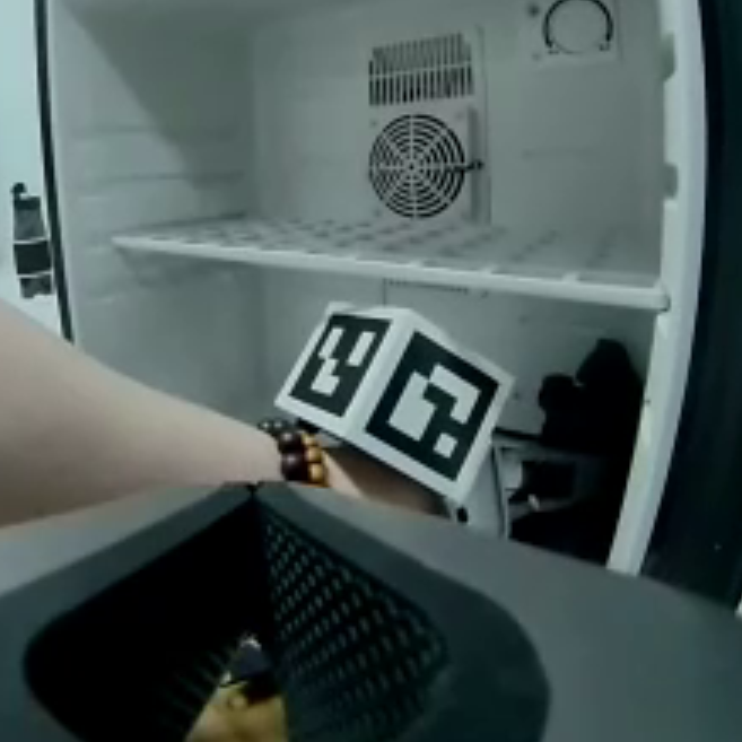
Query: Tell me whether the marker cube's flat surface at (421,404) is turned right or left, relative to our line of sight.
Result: right
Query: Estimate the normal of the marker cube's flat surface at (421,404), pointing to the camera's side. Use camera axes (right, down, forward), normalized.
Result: x=0.37, y=-0.01, z=-0.93
